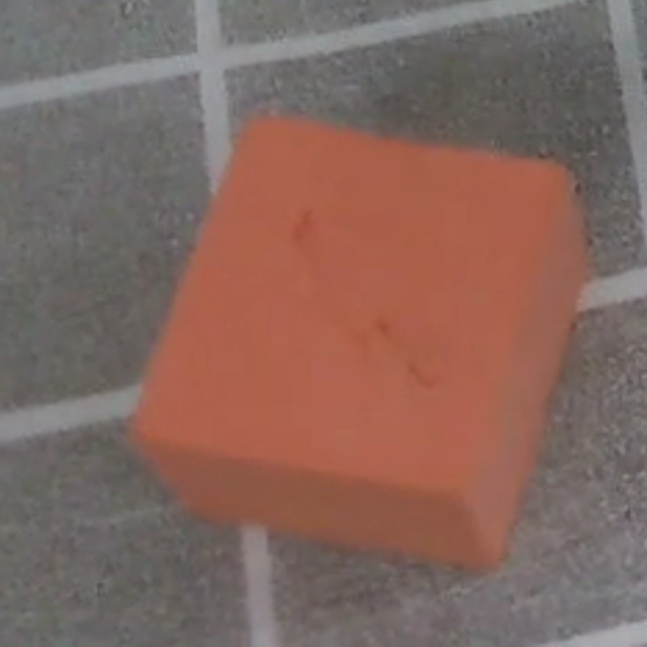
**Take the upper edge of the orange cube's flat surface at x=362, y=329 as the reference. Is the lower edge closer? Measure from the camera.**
Yes

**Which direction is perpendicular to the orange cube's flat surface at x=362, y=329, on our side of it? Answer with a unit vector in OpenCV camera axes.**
(-0.12, -0.31, -0.94)

